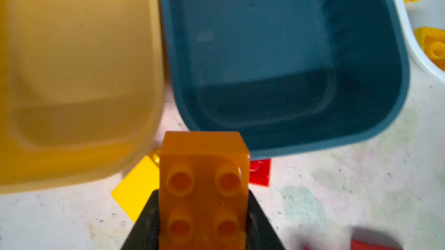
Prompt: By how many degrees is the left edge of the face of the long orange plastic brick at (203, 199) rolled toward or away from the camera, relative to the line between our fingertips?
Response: Away by 1°.

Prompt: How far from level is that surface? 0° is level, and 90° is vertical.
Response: 10°.

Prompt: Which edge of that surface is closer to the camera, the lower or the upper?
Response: Upper.

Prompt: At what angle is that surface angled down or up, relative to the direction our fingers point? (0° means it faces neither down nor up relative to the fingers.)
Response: Up by 23°.

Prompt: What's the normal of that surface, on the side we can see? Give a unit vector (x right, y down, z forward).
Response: (0.09, 0.28, -0.95)

